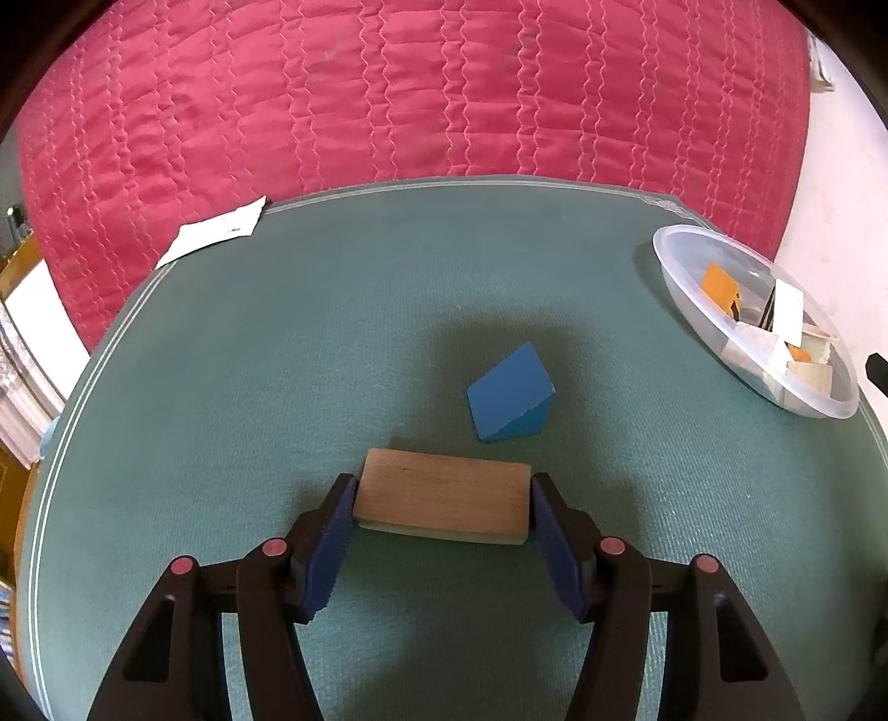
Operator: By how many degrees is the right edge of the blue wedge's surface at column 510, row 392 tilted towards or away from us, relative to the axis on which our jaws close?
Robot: towards by 46 degrees
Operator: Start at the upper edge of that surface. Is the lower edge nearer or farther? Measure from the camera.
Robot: nearer
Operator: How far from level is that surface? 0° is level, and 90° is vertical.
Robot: 45 degrees
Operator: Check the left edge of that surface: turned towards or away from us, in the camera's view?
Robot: away
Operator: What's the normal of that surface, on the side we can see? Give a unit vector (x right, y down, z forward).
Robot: [-0.71, -0.40, -0.58]
